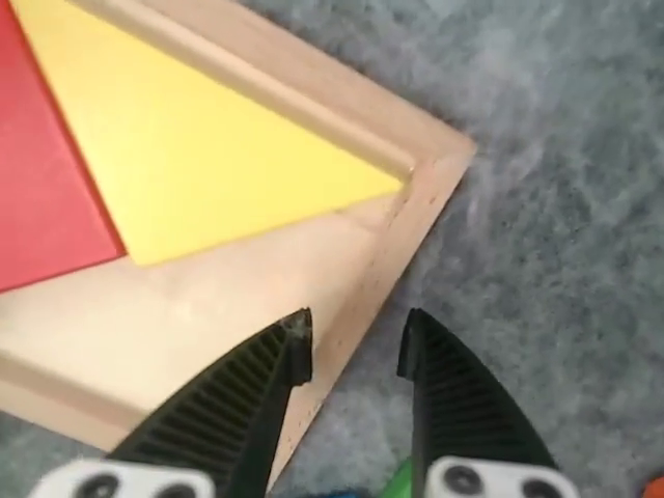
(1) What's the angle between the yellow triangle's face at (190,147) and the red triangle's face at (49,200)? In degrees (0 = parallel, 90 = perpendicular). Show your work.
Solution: Normal (right, down, forward): x=0.01, y=0.30, z=-0.95
Other normal: x=0.00, y=0.30, z=-0.95
Result: 1 degree
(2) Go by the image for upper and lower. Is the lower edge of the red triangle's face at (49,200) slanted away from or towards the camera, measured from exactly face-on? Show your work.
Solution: Normal (right, down, forward): x=0.00, y=0.30, z=-0.95
Result: Away
